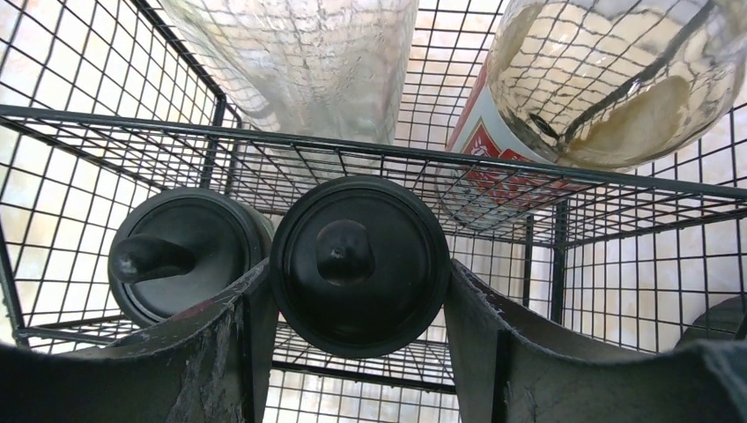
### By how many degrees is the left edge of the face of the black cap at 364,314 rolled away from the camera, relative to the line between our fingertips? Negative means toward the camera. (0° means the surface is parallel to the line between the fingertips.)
2

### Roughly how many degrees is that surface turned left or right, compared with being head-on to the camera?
left by 3°

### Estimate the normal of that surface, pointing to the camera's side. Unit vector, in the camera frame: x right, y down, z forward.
x=-0.02, y=-0.06, z=-1.00

